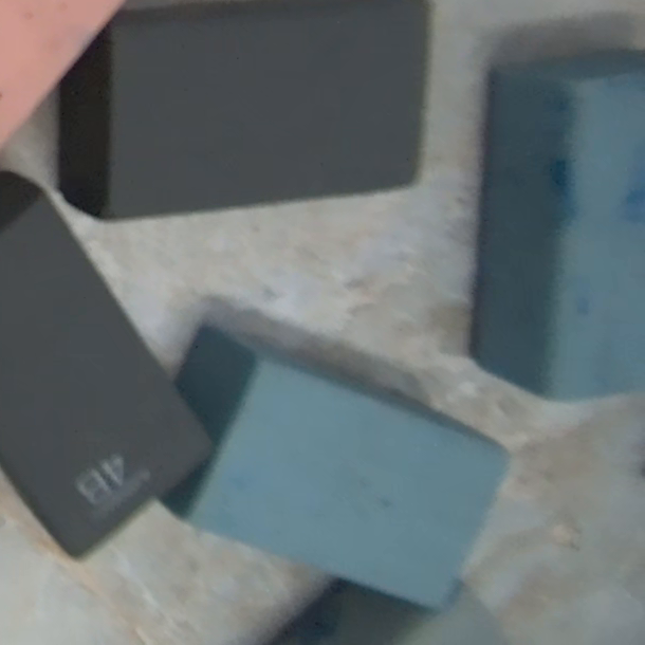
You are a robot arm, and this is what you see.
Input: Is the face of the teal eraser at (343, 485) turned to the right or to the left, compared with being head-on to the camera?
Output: right
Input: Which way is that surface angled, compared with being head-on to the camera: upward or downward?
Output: down
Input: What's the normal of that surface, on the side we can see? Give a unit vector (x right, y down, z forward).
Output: (0.72, 0.36, -0.59)
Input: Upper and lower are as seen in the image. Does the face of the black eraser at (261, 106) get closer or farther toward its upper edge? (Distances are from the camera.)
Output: closer
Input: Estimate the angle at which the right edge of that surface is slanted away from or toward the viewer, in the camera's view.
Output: away by 48 degrees
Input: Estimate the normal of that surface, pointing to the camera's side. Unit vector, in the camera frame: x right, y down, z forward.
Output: (0.73, 0.38, -0.58)
